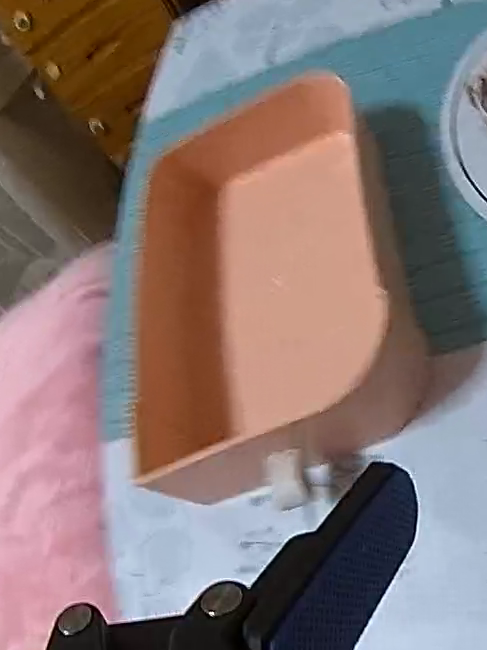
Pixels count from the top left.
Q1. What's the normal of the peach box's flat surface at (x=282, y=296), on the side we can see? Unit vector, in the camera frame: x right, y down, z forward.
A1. (-0.57, -0.38, -0.73)

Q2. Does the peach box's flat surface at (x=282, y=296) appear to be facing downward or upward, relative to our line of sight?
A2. Up.

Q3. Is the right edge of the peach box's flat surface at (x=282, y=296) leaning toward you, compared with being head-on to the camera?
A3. Yes.

